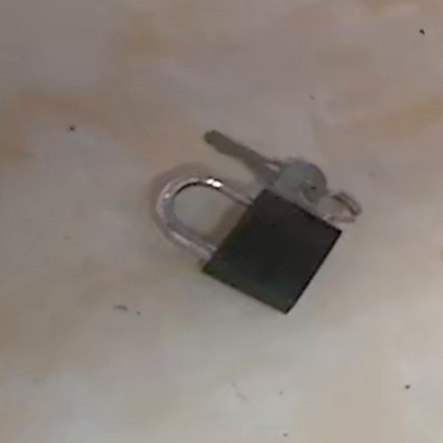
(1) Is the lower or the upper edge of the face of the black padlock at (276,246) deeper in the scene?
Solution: Upper.
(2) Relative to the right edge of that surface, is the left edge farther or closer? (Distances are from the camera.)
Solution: Closer.
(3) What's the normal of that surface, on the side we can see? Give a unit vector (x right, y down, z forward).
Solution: x=0.24, y=-0.41, z=-0.88
